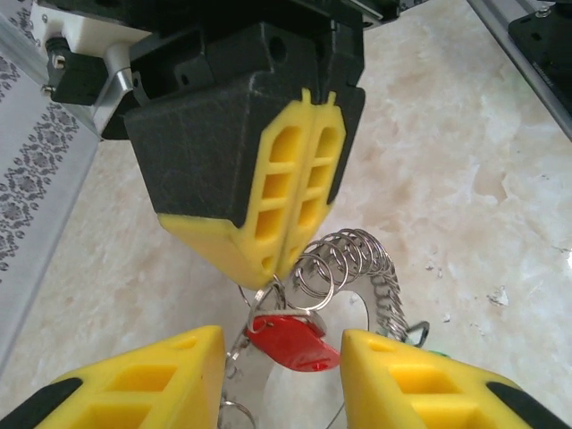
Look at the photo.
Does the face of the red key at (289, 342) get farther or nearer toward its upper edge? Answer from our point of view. nearer
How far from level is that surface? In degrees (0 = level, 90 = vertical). 62°
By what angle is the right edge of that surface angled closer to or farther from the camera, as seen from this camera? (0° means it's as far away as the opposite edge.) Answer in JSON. {"direction": "closer", "degrees": 4}
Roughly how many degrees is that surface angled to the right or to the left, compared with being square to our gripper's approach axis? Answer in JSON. {"direction": "left", "degrees": 4}
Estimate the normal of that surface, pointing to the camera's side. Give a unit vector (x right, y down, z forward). (-0.06, 0.42, -0.90)
